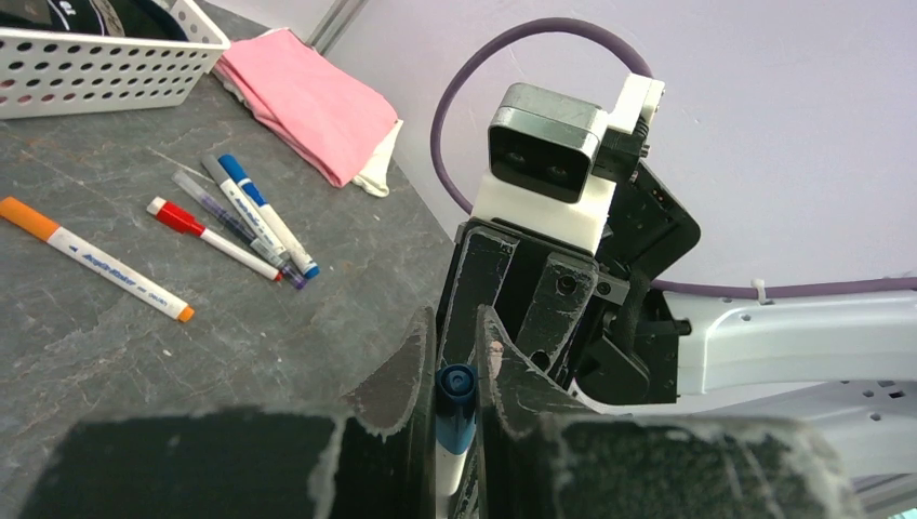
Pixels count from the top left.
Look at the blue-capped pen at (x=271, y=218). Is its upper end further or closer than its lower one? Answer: Further
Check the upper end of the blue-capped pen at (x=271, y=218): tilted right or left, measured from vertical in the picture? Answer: Left
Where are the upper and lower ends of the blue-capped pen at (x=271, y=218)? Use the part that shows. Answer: (x=223, y=155) and (x=315, y=275)
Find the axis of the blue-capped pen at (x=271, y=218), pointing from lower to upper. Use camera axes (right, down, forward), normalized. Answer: x=-0.62, y=-0.78, z=0.08
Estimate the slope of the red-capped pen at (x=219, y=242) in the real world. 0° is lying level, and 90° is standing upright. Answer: 2 degrees
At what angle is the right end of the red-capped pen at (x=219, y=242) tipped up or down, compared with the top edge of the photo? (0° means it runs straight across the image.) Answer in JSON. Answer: {"direction": "down", "degrees": 30}
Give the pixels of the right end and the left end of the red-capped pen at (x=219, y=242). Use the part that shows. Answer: (x=280, y=278) and (x=150, y=202)
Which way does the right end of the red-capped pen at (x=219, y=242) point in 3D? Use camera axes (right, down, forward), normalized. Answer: x=0.69, y=0.53, z=0.49
